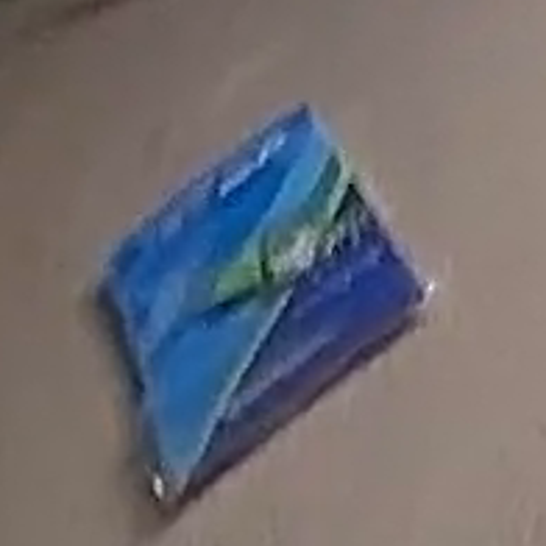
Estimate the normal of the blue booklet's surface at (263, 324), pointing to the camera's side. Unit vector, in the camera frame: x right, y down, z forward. (-0.58, -0.69, -0.44)
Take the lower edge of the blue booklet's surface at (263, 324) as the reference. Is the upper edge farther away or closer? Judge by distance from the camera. farther away
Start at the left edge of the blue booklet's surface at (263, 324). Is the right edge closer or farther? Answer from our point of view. closer
